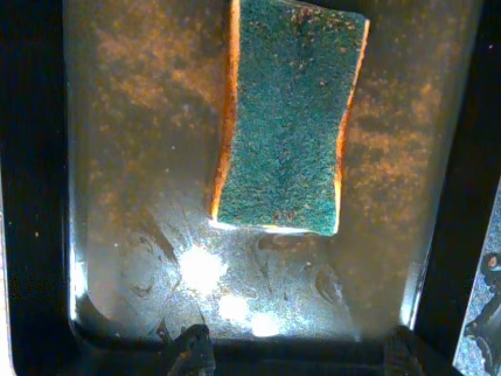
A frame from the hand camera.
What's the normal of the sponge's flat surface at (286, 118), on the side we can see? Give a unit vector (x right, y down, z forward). (-0.08, 0.22, -0.97)
